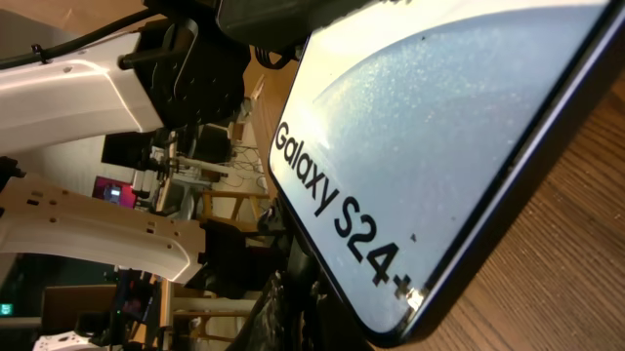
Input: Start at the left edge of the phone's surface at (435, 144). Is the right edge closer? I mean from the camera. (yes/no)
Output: Yes
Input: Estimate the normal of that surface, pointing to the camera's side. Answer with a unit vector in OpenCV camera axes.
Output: [-0.83, -0.16, -0.53]
